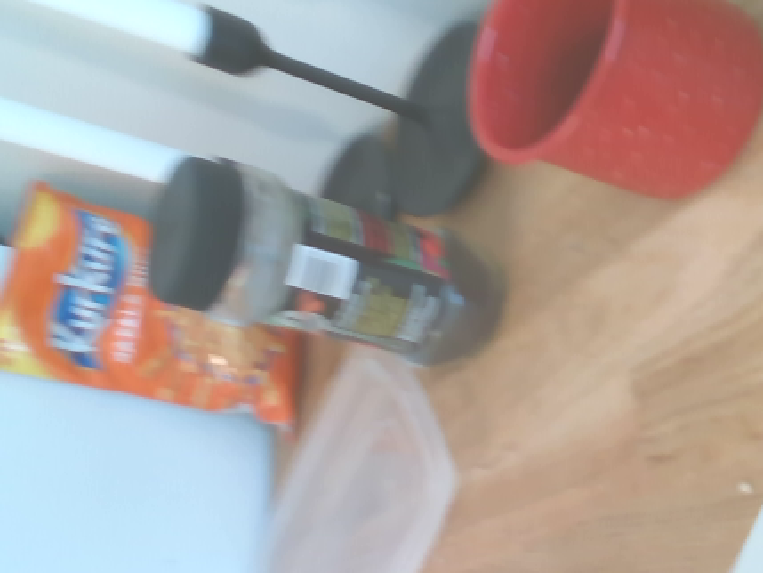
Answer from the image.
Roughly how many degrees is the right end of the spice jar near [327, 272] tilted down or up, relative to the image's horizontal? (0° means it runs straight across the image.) 17 deg down
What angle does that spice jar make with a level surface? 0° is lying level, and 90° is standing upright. 87 deg
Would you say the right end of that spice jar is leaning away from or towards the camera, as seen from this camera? Away from the camera
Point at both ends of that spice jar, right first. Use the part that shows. [496, 325] and [152, 217]
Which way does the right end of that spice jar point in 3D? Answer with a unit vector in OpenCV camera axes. x=0.83, y=0.26, z=0.48
